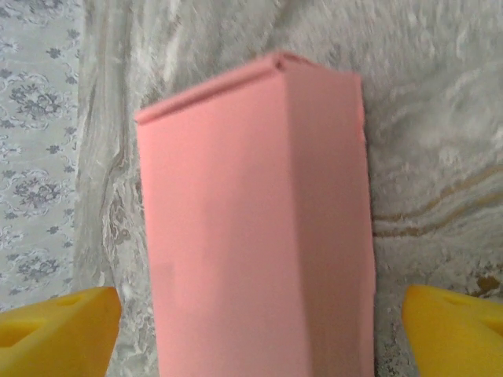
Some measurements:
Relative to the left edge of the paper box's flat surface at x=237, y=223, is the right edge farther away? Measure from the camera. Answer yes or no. No.
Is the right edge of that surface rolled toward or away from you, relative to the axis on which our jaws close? Toward me.
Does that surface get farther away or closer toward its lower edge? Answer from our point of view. Farther away.
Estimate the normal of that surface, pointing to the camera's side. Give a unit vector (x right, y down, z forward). (-0.70, 0.10, -0.71)
